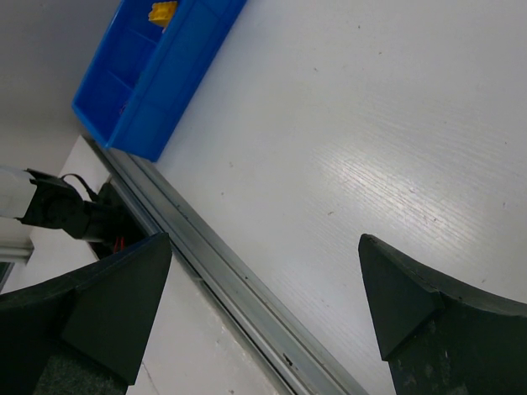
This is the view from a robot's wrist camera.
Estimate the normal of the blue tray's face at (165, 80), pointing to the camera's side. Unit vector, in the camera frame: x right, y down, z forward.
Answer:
(0.64, 0.51, -0.57)
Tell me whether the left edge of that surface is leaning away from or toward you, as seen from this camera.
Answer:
toward
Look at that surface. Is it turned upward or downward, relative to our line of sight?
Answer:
down
